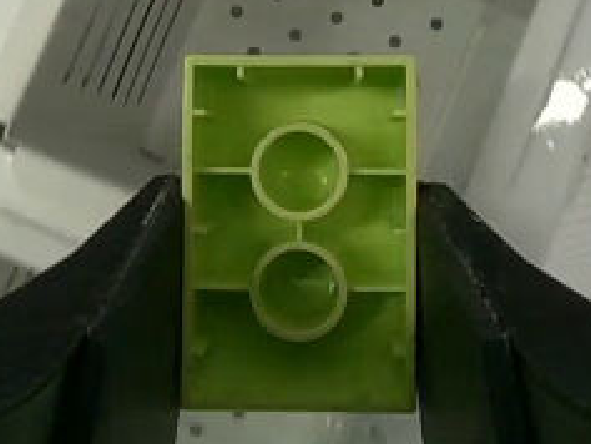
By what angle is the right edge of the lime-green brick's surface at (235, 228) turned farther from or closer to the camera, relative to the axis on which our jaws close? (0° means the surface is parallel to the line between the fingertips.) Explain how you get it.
Normal (right, down, forward): x=-0.02, y=-0.01, z=-1.00
Line between the fingertips: x=1.00, y=0.00, z=-0.02
Result: 0°.
